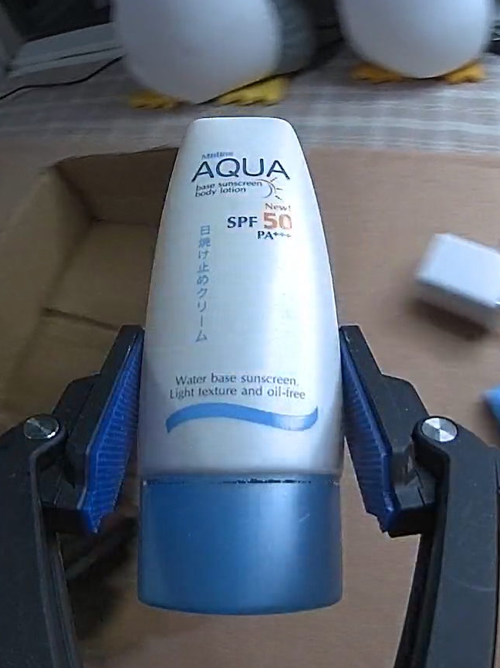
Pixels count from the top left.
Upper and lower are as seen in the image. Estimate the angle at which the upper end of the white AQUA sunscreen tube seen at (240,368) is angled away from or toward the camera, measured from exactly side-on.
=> 23° away
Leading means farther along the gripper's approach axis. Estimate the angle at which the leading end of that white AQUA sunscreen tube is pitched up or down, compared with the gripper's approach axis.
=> 40° up
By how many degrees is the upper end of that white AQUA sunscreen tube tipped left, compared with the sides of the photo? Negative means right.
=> 0
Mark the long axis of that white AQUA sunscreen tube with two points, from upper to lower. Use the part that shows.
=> (241,116) and (238,614)
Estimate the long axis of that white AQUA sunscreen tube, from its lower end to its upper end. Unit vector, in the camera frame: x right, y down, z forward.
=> [0.00, -0.93, 0.36]
